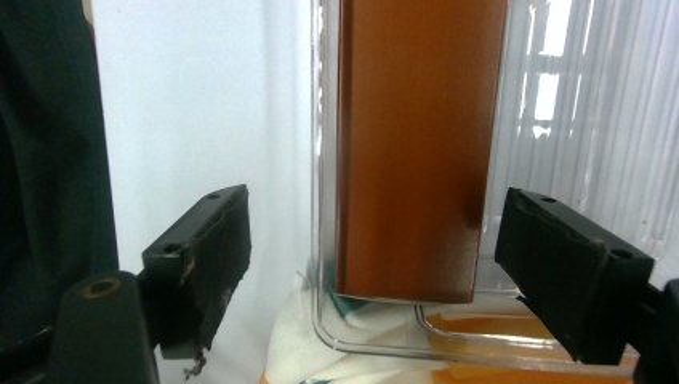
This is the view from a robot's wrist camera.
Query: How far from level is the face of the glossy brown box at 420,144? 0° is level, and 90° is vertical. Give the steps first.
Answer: Normal (right, down, forward): x=-0.12, y=0.24, z=-0.96
Up: x=-0.10, y=0.22, z=-0.97
Result: 1°.
